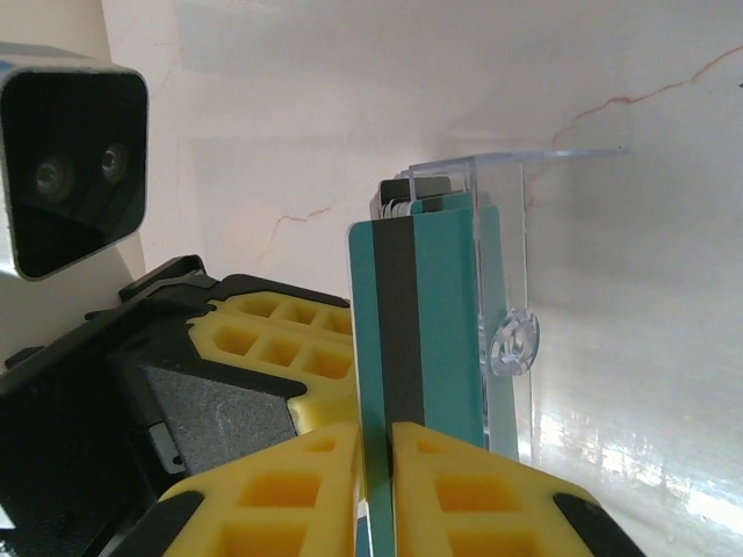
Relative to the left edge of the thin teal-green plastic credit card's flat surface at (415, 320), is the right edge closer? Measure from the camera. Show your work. Normal (right, down, forward): x=0.51, y=0.15, z=-0.85
Result: no
